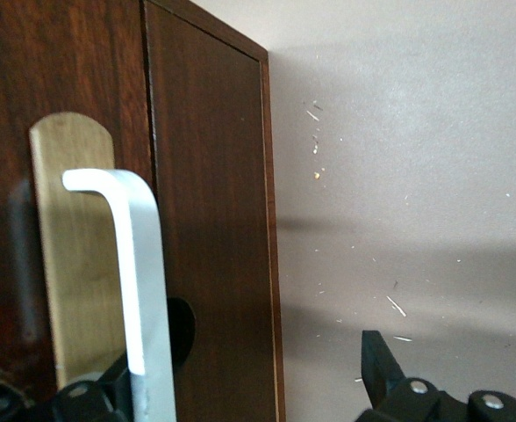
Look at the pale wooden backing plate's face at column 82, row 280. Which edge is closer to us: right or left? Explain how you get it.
Normal (right, down, forward): [0.80, -0.01, -0.60]
Result: Left
